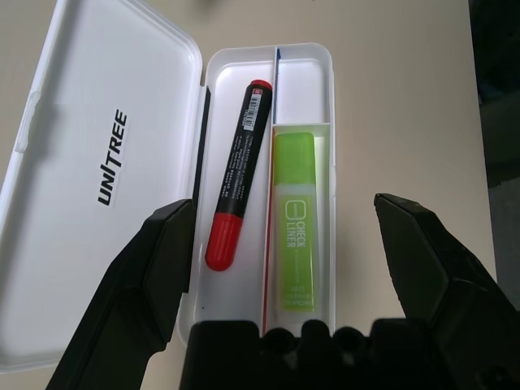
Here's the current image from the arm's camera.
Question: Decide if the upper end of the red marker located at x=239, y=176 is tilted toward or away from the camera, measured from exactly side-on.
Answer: away from the camera

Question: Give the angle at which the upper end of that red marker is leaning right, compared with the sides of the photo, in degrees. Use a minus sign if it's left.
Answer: 14

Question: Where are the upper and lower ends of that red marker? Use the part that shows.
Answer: x=263, y=80 and x=215, y=270

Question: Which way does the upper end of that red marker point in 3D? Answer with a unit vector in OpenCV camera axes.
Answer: [0.22, -0.94, 0.26]

